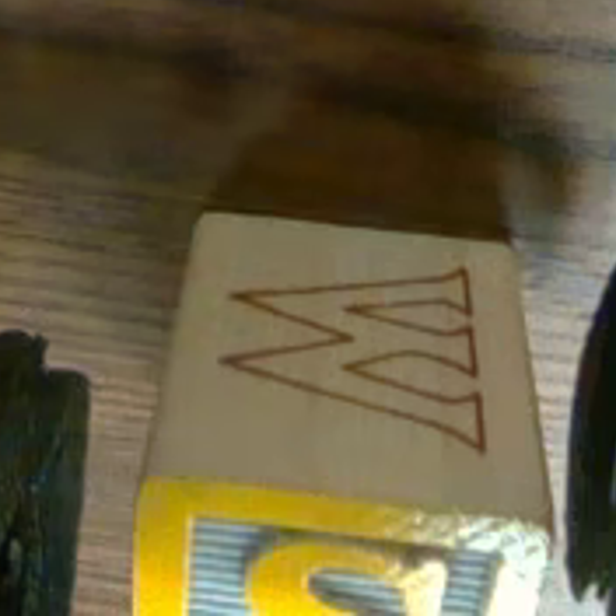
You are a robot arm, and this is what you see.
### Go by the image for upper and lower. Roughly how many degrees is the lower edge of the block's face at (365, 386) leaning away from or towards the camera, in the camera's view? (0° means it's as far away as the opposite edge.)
Towards the camera by 42 degrees.

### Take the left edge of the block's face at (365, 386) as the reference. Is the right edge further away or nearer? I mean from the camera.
Further away.

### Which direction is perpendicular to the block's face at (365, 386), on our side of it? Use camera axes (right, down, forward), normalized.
x=0.10, y=-0.70, z=-0.70

